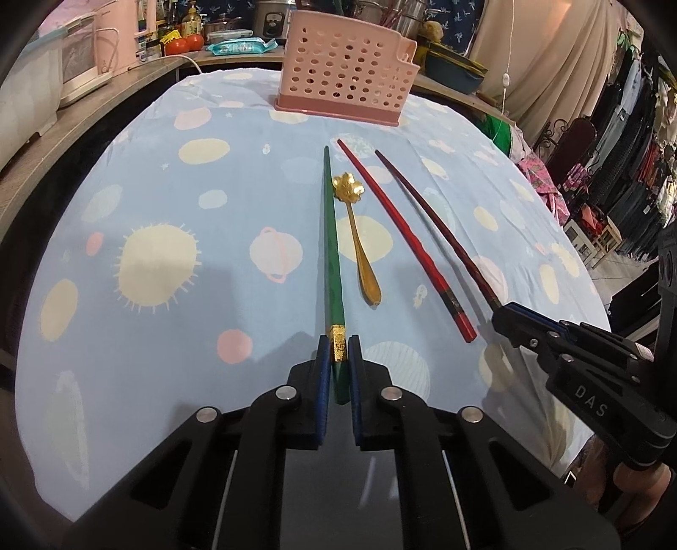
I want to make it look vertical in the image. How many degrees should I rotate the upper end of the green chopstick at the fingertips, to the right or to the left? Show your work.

Ends: upper (326,146); lower (341,404)
Result: turn it 3° to the right

